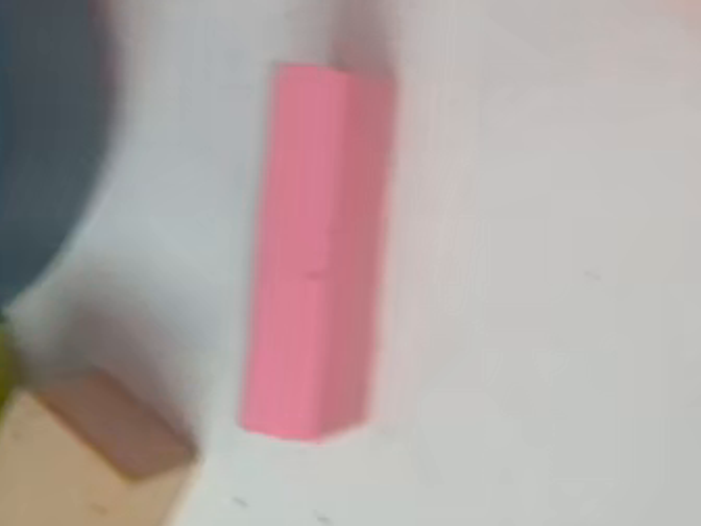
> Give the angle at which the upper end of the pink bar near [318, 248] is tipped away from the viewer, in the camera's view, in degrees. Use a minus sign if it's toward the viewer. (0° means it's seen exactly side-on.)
-4
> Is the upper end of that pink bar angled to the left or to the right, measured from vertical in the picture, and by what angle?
5 deg right
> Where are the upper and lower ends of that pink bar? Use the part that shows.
[332, 67] and [303, 440]
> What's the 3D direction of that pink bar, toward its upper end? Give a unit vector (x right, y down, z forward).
x=0.09, y=-0.99, z=-0.08
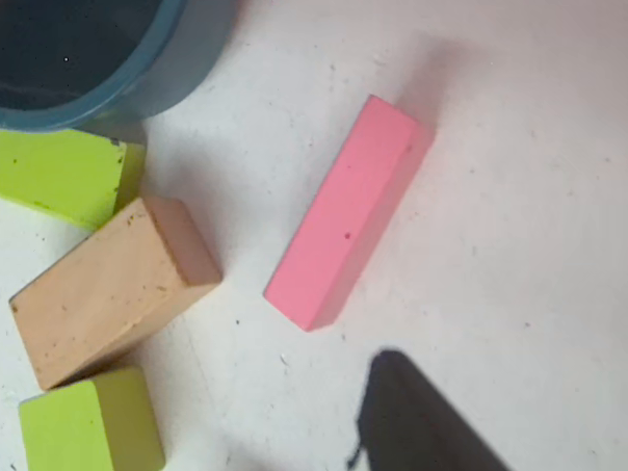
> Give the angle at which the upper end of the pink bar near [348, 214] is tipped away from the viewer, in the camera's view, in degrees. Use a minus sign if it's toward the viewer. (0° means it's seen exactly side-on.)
-7
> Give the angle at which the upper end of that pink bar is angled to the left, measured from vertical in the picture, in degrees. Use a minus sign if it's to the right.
-27
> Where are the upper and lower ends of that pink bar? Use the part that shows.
[400, 110] and [294, 322]
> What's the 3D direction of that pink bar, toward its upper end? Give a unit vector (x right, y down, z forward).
x=0.49, y=-0.86, z=-0.16
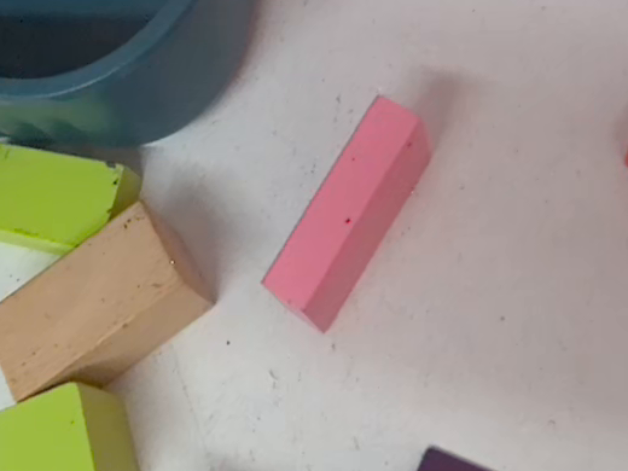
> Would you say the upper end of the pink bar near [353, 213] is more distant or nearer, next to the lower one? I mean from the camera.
more distant
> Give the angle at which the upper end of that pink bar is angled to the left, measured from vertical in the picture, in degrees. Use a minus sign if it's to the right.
-31
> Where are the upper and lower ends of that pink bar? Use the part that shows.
[413, 112] and [294, 312]
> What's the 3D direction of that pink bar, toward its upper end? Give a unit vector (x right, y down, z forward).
x=0.54, y=-0.83, z=0.13
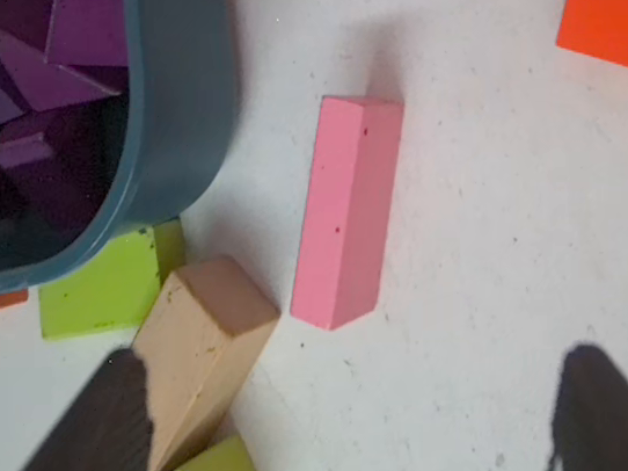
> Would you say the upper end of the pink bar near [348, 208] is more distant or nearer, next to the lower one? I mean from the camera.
nearer
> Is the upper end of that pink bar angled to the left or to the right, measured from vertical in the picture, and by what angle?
7 deg right
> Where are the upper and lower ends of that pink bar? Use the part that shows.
[361, 95] and [333, 331]
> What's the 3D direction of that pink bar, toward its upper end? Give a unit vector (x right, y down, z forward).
x=0.12, y=-0.96, z=-0.26
